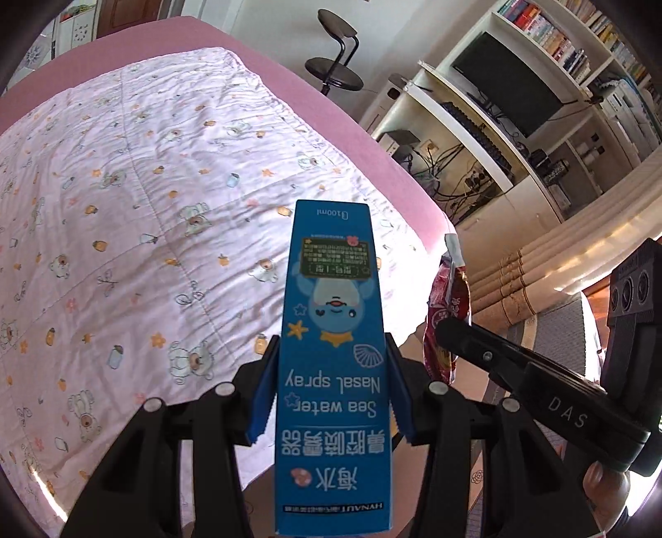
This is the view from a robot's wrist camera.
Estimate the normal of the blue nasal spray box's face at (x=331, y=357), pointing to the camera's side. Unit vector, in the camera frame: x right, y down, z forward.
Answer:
(0.08, -0.56, -0.83)
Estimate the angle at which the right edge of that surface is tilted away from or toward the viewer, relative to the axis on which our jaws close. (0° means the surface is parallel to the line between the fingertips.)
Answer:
away by 4 degrees
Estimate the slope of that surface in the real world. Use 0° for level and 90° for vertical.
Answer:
19 degrees
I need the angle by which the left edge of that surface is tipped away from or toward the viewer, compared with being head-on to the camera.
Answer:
toward by 5 degrees
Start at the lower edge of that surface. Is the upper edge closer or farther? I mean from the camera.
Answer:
farther
